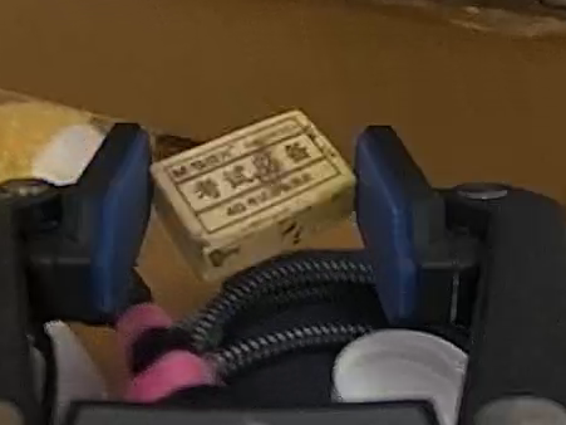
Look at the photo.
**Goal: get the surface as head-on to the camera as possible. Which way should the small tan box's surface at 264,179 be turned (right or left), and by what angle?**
turn it left by 5 degrees

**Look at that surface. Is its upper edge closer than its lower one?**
no

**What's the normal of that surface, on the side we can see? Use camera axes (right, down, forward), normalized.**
[0.09, -0.58, -0.81]

